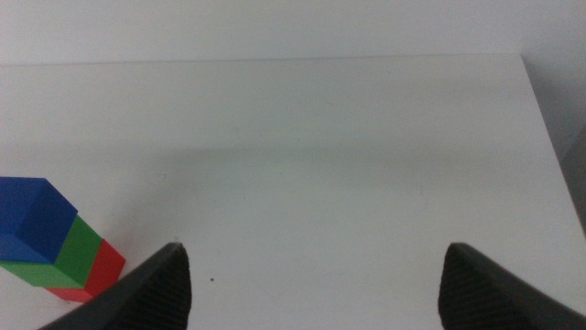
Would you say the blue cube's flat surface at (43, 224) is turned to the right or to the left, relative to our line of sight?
To the right
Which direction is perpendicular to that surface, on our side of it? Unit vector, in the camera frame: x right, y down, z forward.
x=0.97, y=-0.04, z=-0.24
